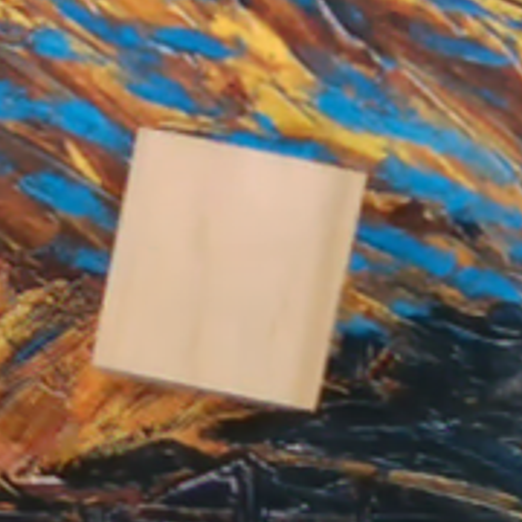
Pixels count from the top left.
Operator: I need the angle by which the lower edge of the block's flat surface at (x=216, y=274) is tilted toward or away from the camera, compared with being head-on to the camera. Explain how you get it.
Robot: Normal (right, down, forward): (0.11, -0.12, -0.99)
Result: 6° toward
